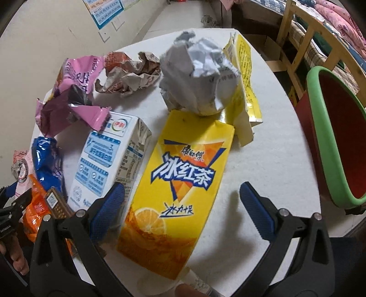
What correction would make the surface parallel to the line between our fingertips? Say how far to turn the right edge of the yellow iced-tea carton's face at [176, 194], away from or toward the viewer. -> turn it 8 degrees away from the viewer
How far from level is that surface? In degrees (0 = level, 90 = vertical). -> 1 degree
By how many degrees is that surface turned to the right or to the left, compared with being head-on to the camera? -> 10 degrees to the left
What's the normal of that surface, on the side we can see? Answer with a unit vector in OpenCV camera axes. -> (-0.13, -0.31, -0.94)
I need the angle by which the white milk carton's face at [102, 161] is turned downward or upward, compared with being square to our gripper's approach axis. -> 34 degrees upward
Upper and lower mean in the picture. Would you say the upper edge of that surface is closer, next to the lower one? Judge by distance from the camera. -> no
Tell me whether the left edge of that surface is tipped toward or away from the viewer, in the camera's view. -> away from the viewer
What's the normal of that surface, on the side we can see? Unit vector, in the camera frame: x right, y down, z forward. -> (-0.12, -0.29, -0.95)
